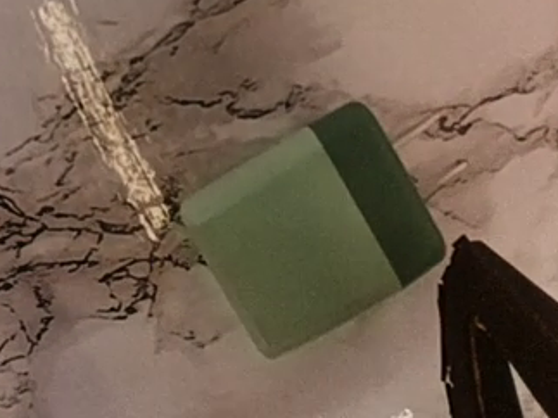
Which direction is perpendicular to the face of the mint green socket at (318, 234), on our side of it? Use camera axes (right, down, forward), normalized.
(0.11, 0.09, -0.99)

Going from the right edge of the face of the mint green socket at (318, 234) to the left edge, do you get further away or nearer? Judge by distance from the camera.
nearer

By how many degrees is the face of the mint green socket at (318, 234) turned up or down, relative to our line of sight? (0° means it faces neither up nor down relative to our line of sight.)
down by 8°

